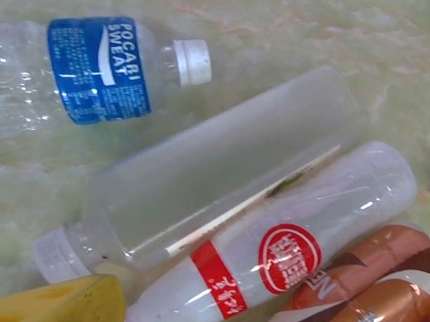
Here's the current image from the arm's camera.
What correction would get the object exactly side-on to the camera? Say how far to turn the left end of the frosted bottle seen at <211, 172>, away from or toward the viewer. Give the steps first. Ends: left <44, 275>; right <349, 88>
Axis, right to left (right, down, forward): (-0.82, 0.51, -0.25)
Result: Turn it 16° away from the viewer
